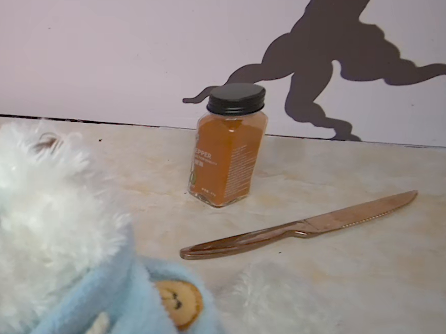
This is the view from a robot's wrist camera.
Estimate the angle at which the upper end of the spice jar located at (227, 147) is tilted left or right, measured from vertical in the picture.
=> 13° right
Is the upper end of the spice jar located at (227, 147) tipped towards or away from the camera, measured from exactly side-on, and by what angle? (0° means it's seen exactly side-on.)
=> 24° towards the camera
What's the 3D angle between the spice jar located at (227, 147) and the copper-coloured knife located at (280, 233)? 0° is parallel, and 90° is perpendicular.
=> 88°
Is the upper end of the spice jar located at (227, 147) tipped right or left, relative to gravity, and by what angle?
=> 1° right
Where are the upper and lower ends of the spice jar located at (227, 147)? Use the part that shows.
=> (242, 83) and (213, 206)
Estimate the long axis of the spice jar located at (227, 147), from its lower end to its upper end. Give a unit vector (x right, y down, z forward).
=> x=0.14, y=-0.89, z=-0.44
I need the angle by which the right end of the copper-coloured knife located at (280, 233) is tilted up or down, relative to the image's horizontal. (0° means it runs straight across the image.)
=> 14° up
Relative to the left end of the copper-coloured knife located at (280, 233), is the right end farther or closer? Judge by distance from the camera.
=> Farther
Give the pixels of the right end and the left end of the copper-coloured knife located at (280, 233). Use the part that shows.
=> (421, 199) and (180, 257)
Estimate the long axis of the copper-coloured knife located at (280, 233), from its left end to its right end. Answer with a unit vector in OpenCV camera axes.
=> x=0.80, y=-0.19, z=0.57
